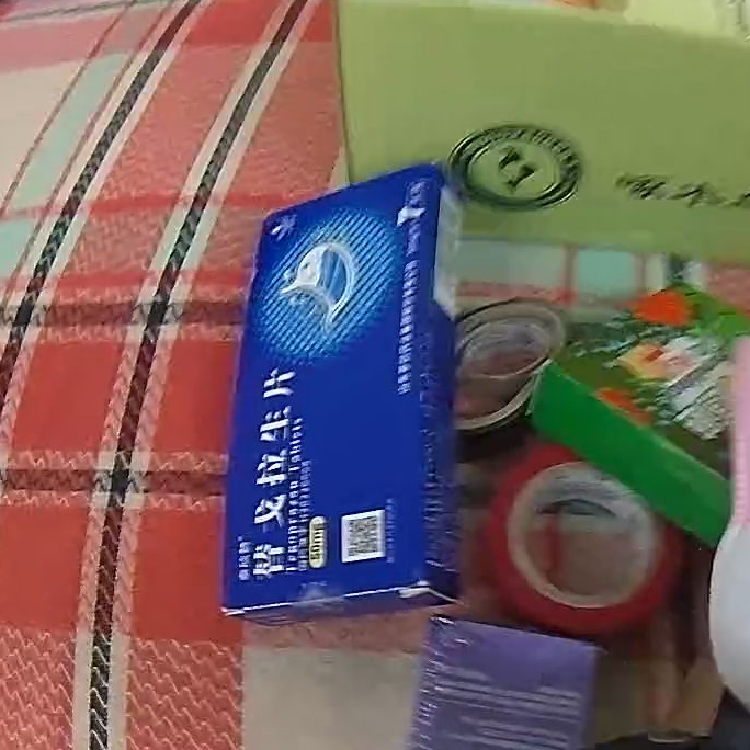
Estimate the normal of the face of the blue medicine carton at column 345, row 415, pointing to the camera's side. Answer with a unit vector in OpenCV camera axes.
x=-0.46, y=-0.42, z=-0.78
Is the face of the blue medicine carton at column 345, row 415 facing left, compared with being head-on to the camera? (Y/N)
Y
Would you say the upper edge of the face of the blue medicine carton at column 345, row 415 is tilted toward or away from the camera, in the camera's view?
Away from the camera.
